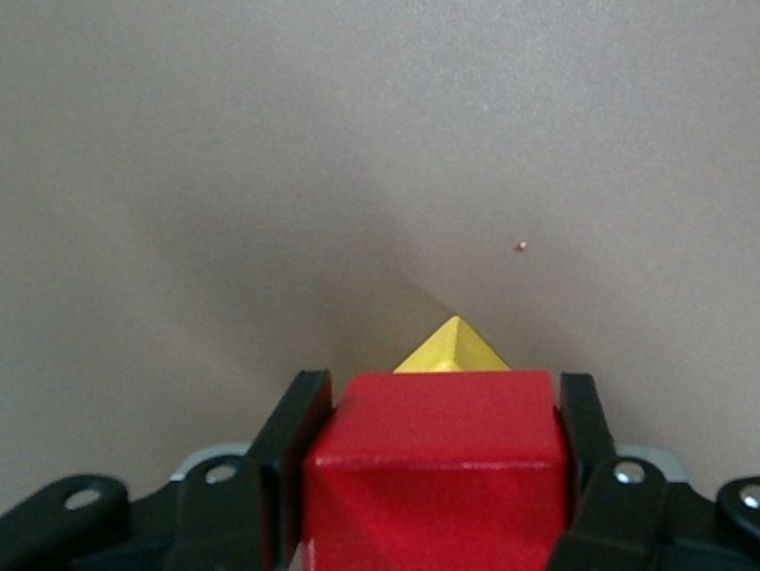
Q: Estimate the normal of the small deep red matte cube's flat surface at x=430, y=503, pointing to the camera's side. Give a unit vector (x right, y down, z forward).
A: (-0.16, 0.26, -0.95)
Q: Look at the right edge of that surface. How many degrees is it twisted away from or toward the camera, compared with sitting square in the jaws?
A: 0°.
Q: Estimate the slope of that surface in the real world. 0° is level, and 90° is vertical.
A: 3°.
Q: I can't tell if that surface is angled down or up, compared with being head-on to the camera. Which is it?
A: Down.
